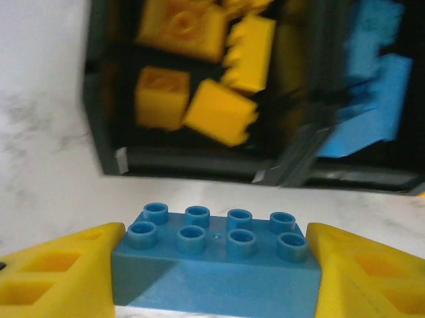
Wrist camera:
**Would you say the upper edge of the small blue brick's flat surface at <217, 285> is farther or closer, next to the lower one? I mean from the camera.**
closer

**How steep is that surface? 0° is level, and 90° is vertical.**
16 degrees

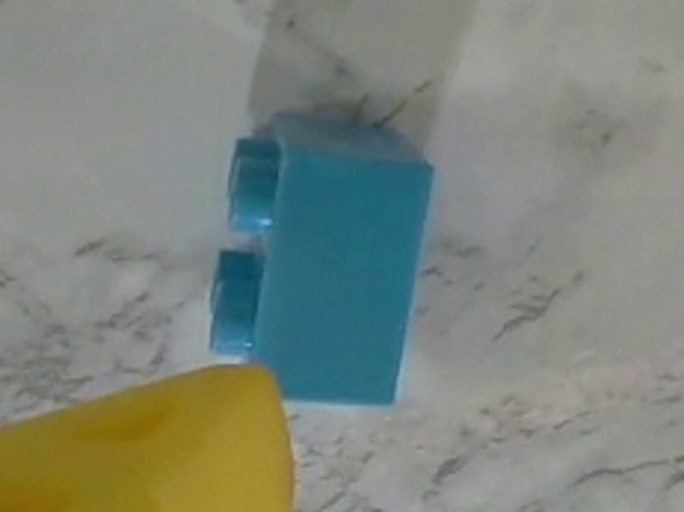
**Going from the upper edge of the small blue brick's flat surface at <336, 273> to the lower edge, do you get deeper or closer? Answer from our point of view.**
deeper

